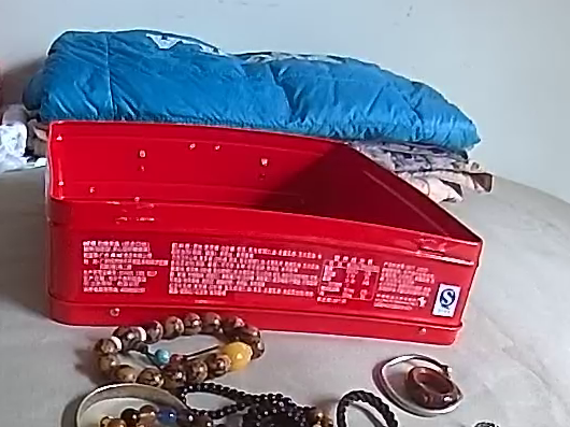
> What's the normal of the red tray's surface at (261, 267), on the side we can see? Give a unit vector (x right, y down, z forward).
[0.30, 0.30, -0.91]
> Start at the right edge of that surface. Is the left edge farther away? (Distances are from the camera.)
No
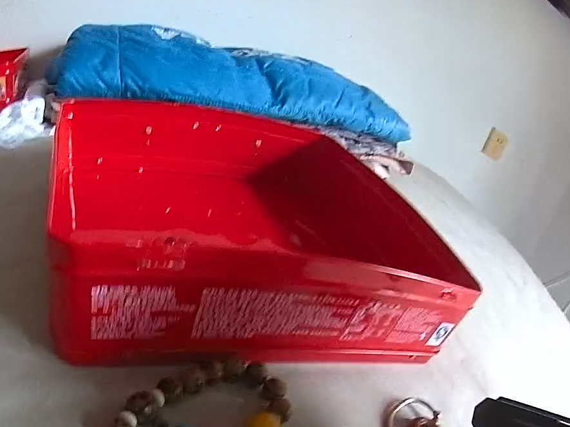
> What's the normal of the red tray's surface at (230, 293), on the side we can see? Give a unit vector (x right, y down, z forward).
[0.38, 0.48, -0.79]
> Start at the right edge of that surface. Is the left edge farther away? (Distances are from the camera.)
No
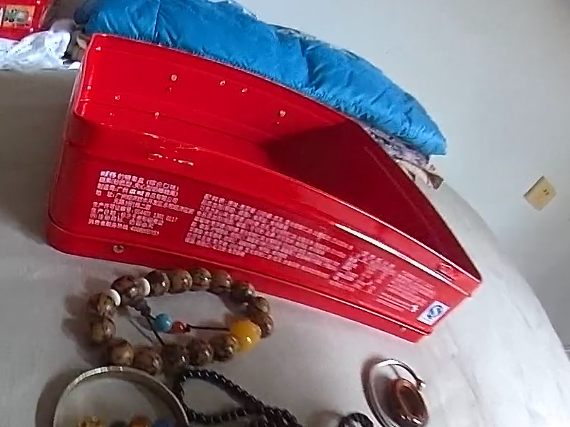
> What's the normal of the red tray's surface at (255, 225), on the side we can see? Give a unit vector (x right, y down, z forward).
[0.26, 0.55, -0.80]
